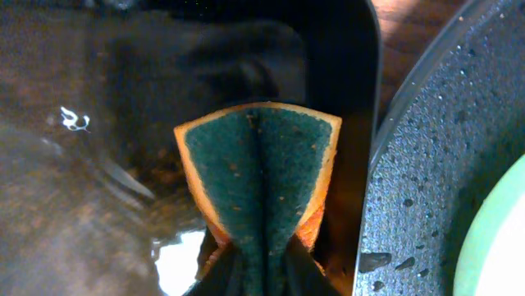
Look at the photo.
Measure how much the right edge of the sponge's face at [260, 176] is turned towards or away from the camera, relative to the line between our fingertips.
towards the camera by 1°
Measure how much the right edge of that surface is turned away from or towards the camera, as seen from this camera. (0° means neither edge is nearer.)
towards the camera by 2°
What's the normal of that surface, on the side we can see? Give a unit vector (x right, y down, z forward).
x=-0.03, y=-0.08, z=-1.00
